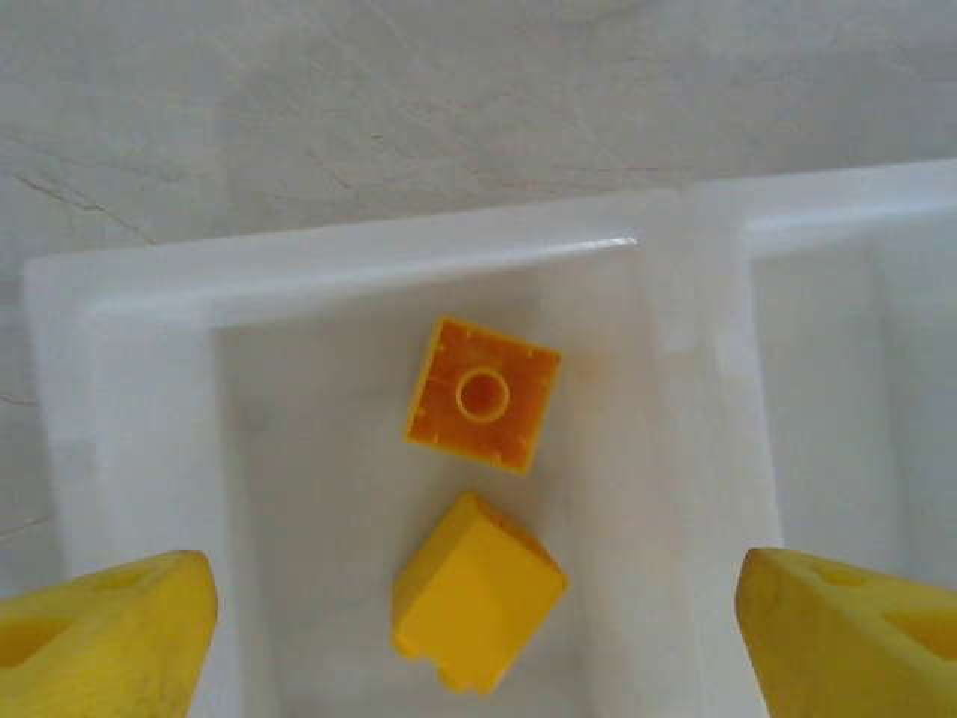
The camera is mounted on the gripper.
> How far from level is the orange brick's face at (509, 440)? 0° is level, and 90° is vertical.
7°
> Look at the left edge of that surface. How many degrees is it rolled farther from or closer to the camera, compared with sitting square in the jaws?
Closer to the camera by 4°
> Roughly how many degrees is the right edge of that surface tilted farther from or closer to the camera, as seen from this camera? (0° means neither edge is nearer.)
Farther from the camera by 8°
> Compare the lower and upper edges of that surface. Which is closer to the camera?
The upper edge
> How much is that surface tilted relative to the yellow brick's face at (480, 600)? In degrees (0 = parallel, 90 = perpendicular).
5°
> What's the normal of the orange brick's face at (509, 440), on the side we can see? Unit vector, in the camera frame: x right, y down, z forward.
x=0.09, y=0.10, z=-0.99
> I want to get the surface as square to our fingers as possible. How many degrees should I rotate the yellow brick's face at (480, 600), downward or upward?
Turn it downward by 25°
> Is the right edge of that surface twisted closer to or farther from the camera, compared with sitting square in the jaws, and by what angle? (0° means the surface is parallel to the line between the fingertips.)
Farther from the camera by 6°
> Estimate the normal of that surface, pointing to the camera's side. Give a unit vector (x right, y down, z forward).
x=0.11, y=0.02, z=-0.99
